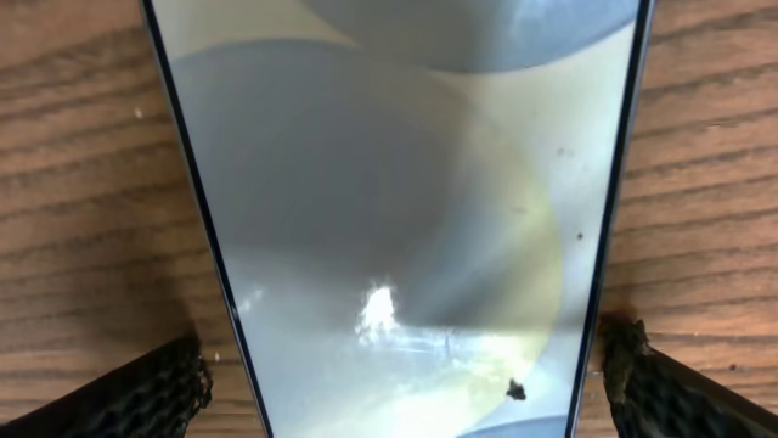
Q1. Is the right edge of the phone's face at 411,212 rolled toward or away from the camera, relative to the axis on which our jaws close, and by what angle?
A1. away by 1 deg

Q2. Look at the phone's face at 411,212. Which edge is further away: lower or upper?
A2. lower

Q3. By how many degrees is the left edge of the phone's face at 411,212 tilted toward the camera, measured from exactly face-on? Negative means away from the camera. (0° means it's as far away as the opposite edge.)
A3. 4

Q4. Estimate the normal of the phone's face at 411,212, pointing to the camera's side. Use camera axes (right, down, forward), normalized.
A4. (0.01, 0.42, -0.91)

